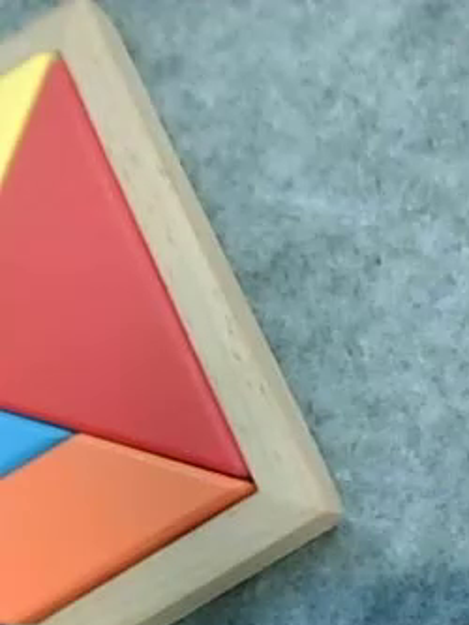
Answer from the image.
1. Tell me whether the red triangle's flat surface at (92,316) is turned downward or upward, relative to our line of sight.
upward
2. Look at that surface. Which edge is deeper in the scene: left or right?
the left edge
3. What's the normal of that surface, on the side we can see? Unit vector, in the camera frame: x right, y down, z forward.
(-0.51, -0.33, -0.79)
